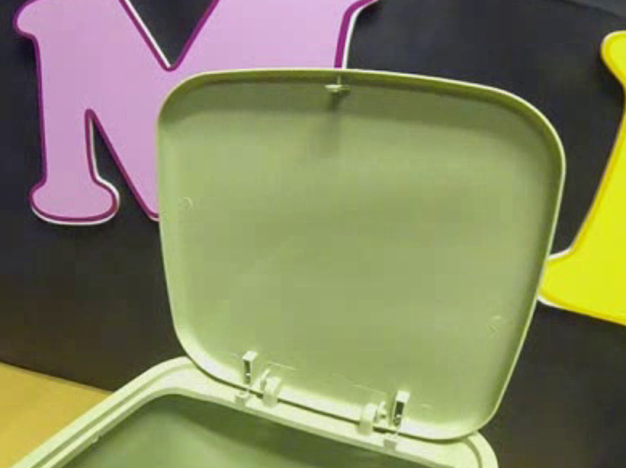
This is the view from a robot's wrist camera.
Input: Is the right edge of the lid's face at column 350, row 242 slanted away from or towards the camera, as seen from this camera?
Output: towards
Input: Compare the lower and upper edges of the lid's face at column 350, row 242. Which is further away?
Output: lower
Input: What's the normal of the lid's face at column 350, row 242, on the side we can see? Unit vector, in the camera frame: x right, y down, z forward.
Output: [-0.42, 0.28, -0.86]
